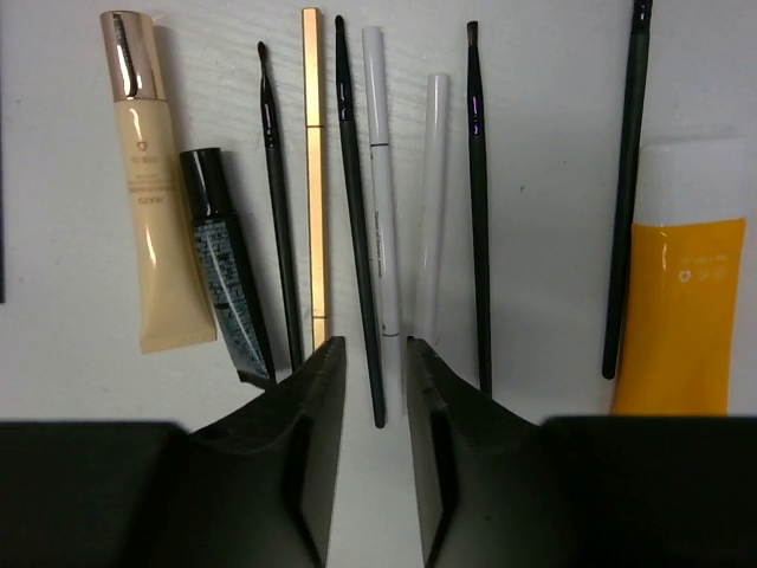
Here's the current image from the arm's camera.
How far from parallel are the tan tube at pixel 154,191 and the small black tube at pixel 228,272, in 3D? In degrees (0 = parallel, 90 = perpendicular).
9 degrees.
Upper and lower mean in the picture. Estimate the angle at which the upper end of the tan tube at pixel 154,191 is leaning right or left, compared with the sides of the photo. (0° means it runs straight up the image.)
Left by 10 degrees.
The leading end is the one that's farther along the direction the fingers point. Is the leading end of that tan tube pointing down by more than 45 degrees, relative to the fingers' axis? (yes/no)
No.
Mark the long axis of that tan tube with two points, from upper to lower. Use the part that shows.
123,10 and 182,347
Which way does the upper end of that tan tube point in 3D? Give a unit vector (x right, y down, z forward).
x=-0.06, y=-0.96, z=-0.27
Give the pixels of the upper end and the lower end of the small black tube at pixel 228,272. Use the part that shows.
194,150 and 261,389
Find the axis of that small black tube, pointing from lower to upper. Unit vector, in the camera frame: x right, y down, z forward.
x=-0.20, y=-0.96, z=-0.21
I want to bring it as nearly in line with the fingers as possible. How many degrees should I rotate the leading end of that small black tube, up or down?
Turn it down by 53 degrees.
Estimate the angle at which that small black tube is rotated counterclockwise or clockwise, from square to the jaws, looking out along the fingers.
Counterclockwise by 14 degrees.
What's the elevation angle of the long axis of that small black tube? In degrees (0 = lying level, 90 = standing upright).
1 degree.
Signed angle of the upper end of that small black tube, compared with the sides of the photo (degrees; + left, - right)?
16
